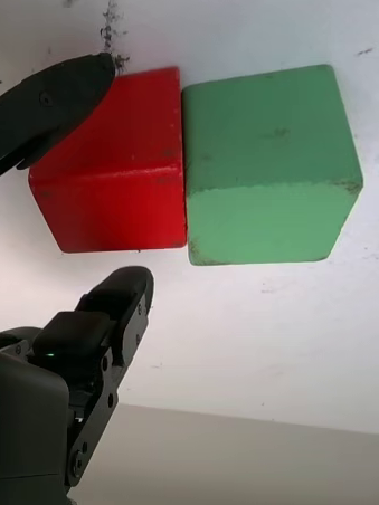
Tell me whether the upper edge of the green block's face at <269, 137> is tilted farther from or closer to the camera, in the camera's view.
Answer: Farther.
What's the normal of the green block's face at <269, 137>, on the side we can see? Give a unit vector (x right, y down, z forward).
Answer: [-0.02, -0.51, -0.86]
